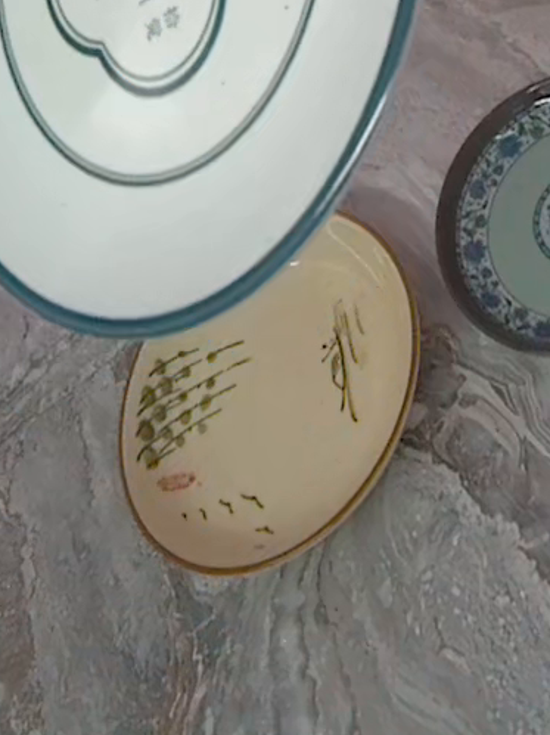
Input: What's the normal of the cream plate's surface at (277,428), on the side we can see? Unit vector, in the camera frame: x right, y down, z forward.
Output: x=-0.51, y=-0.37, z=-0.78
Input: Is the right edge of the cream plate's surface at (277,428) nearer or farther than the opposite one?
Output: Nearer
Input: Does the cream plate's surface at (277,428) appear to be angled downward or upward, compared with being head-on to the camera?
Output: Up
